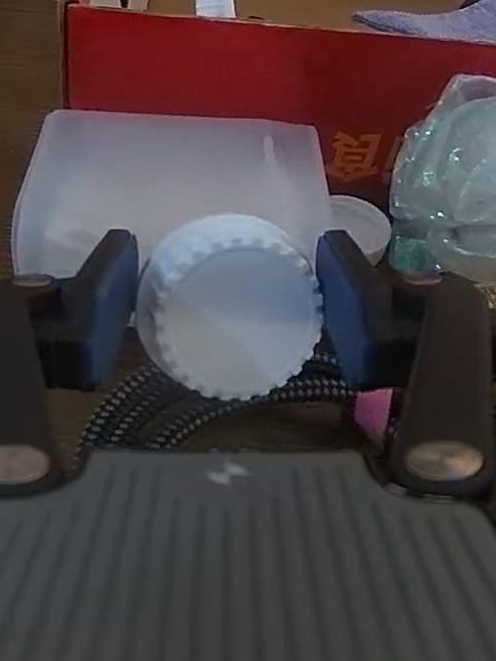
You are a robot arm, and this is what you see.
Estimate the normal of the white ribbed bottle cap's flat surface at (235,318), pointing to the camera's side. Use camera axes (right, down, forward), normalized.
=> x=0.09, y=0.38, z=-0.92
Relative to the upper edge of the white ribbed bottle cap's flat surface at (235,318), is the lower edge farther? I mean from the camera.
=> Yes
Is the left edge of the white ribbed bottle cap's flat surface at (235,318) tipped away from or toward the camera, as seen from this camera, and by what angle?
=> 4° toward
